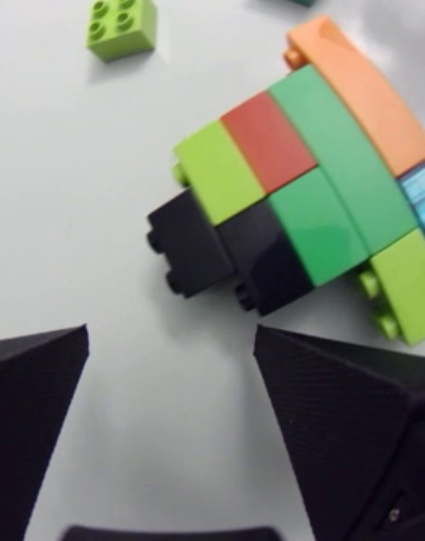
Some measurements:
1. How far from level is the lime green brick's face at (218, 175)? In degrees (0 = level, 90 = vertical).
1 degree
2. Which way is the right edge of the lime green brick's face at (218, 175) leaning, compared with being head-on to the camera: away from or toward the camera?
toward the camera
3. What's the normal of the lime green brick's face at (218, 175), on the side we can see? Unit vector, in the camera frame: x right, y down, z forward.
x=-0.24, y=0.02, z=-0.97
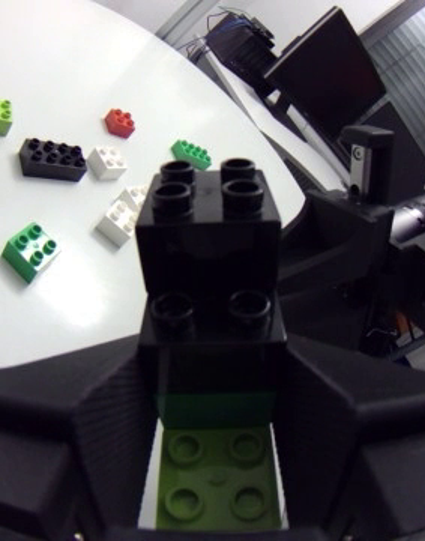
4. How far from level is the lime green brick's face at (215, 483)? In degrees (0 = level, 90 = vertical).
48 degrees
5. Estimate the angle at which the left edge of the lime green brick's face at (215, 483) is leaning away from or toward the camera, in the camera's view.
3 degrees away from the camera
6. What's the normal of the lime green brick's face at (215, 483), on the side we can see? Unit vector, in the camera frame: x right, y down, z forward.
x=-0.06, y=-0.83, z=-0.56
